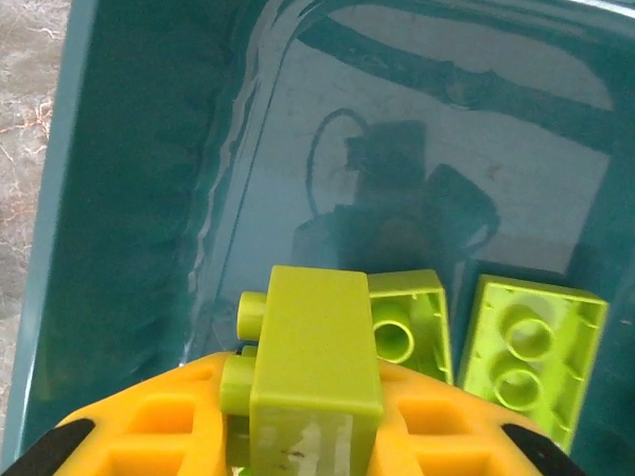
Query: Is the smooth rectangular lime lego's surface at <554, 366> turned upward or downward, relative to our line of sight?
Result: Downward.
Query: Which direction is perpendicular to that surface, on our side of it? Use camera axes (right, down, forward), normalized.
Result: [-0.16, 0.18, -0.97]
